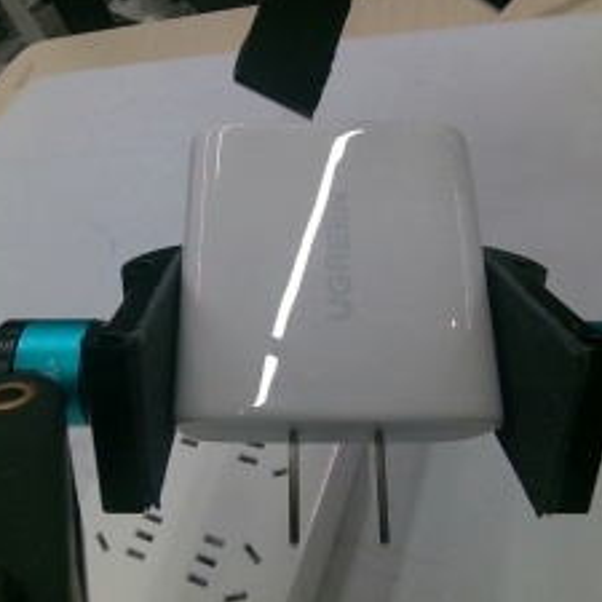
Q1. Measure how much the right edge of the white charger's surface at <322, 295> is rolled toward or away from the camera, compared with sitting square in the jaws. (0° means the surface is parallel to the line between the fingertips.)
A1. 3° toward the camera.

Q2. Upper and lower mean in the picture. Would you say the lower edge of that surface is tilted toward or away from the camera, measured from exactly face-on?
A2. Toward the camera.

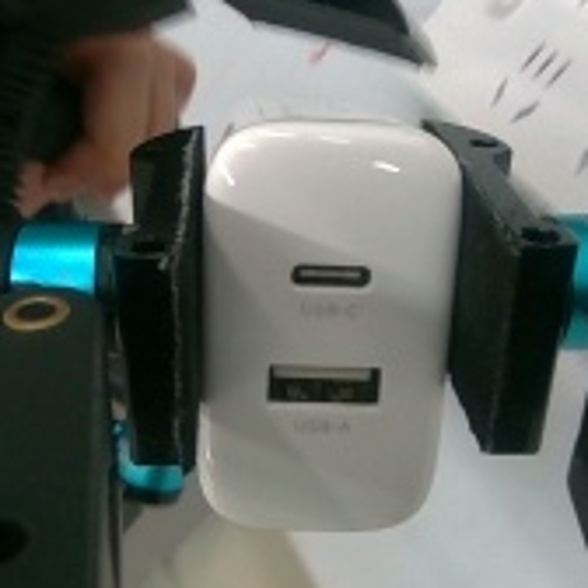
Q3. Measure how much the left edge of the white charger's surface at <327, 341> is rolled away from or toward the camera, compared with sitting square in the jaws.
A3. 3° away from the camera.

